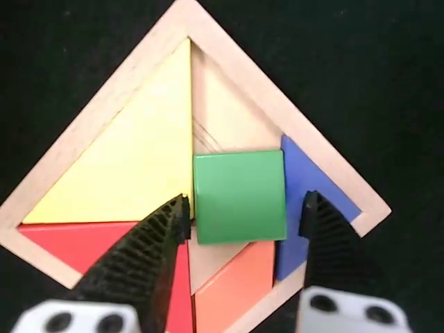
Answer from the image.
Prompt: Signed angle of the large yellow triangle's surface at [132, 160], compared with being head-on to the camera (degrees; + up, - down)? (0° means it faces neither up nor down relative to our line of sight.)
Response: -16

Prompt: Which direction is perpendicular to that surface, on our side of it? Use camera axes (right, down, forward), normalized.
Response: x=0.08, y=0.30, z=-0.95

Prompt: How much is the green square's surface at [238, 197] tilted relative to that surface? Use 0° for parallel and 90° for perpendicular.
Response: 8 degrees

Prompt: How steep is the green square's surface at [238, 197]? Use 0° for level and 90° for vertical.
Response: 9 degrees

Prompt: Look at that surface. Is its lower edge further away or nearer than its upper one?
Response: Further away

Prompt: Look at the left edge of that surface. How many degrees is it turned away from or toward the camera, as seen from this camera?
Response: 6 degrees toward

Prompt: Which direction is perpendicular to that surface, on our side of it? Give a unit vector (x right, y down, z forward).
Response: x=0.05, y=0.16, z=-0.99

